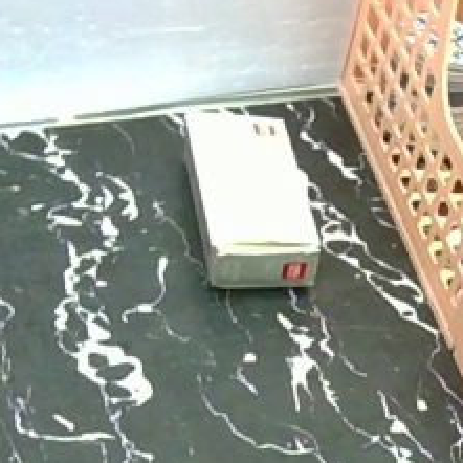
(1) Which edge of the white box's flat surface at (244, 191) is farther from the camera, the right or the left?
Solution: Right.
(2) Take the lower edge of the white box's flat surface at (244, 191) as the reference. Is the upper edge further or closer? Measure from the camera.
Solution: Further.
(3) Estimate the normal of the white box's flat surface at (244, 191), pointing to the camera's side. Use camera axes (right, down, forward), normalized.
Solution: (0.10, -0.75, -0.66)
